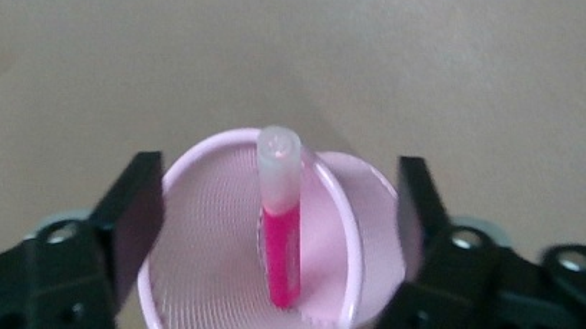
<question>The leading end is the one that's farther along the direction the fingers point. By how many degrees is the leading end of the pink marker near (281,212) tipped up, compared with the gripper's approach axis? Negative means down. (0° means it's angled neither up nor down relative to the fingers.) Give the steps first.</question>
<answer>Ends: lower (283,307); upper (280,126)
Axis, upper to lower (right, down, forward): x=0.00, y=0.56, z=0.83
Fingers: x=0.04, y=-0.38, z=0.92
Result: -56</answer>
